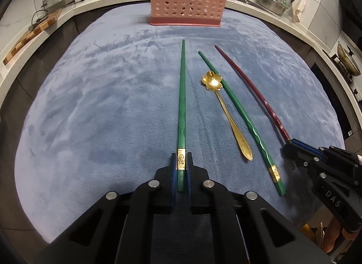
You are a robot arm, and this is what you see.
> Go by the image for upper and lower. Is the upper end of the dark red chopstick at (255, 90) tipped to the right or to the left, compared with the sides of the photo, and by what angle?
left by 38°
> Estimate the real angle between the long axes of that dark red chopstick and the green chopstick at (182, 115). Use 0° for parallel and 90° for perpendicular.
23°
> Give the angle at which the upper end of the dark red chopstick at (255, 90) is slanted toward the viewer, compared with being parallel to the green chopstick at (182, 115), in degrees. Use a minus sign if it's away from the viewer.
16
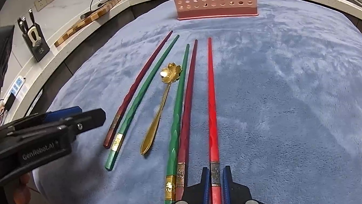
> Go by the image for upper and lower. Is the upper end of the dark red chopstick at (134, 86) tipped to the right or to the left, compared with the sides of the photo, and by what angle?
right by 30°
